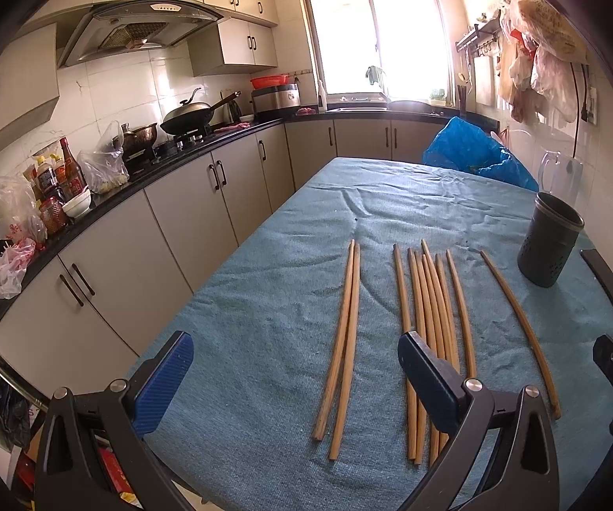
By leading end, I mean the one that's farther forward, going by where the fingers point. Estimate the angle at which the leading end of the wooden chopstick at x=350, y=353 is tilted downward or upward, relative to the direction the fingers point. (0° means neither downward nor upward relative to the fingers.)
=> 24 degrees up.
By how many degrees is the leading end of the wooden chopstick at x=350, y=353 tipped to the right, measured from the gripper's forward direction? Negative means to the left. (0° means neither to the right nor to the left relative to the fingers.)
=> 14
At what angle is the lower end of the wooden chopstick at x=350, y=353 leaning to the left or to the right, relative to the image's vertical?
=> 6 degrees left.
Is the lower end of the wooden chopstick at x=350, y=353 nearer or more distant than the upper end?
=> Nearer.
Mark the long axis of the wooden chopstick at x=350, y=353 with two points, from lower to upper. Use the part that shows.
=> x=333, y=460 and x=357, y=243
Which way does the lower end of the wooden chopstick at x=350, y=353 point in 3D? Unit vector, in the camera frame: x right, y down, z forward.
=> (-0.19, 0.60, -0.78)
